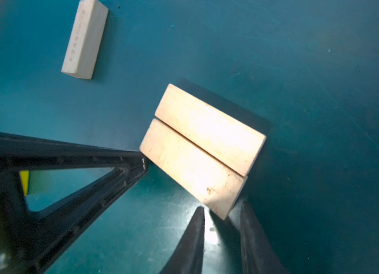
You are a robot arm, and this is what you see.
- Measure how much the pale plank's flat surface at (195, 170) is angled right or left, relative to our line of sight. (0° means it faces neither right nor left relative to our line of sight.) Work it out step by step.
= Normal (right, down, forward): x=-0.48, y=-0.12, z=-0.87
Result: 26 degrees left
